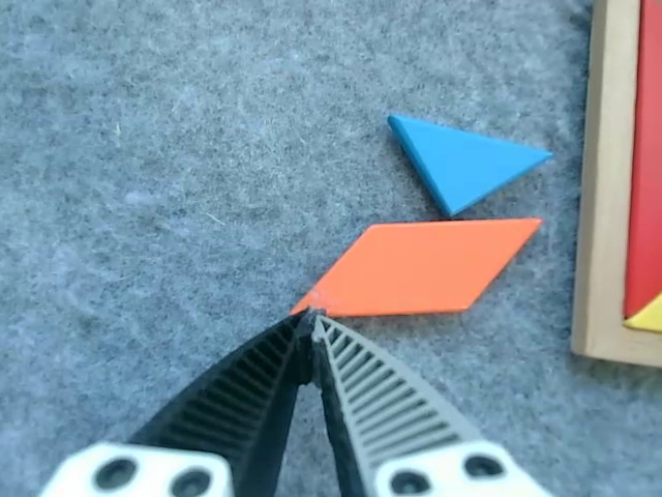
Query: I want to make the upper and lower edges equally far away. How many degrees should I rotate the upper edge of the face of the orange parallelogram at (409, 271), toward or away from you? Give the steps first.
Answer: Normal (right, down, forward): x=-0.02, y=-0.10, z=-0.99
Result: Turn it 3 degrees toward me
